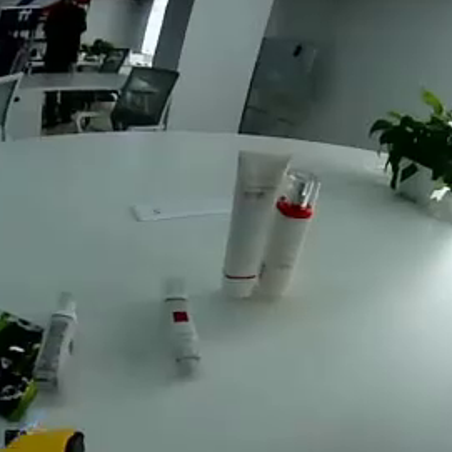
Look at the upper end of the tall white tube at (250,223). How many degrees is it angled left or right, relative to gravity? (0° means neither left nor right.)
1 deg left.

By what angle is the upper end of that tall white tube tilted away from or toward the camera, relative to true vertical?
1 deg away.

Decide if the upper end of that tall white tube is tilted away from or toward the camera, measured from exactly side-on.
Toward.

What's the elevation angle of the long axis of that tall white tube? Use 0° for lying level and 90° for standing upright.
88 deg.

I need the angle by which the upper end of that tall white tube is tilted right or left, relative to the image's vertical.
12 deg right.

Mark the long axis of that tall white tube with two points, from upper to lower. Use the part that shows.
(266,150) and (235,297)

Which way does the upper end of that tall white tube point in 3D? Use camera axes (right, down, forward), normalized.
x=0.15, y=-0.89, z=-0.43

